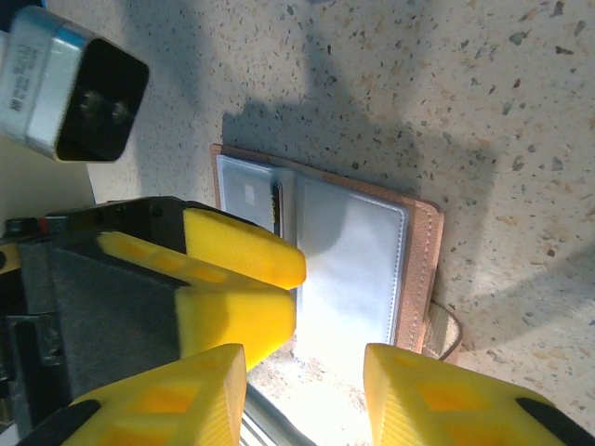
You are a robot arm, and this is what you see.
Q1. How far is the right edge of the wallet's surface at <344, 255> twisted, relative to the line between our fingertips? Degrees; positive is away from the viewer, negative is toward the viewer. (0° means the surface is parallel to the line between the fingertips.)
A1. -47

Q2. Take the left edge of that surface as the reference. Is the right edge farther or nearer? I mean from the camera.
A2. nearer

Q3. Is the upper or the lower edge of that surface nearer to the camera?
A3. upper

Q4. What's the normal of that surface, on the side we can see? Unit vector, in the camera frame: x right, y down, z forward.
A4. [-0.74, 0.25, -0.62]

